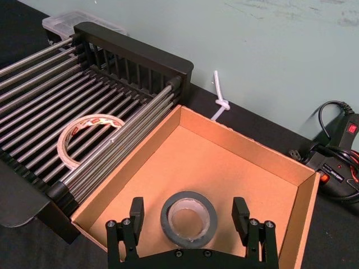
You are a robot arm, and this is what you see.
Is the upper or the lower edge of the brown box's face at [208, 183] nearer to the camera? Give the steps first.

Normal (right, down, forward): [0.07, -0.65, -0.76]
Result: The lower edge.

